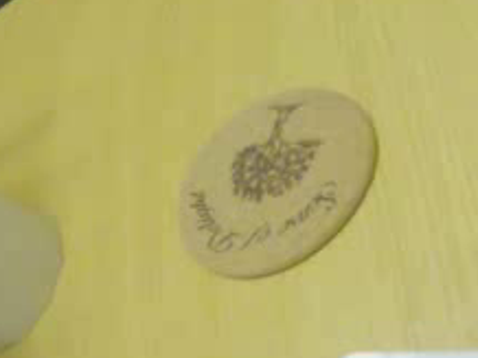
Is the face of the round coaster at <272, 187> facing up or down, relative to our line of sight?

Up.

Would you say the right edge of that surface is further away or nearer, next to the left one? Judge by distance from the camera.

Nearer.

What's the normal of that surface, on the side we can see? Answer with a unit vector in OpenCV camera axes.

x=-0.58, y=-0.52, z=-0.63

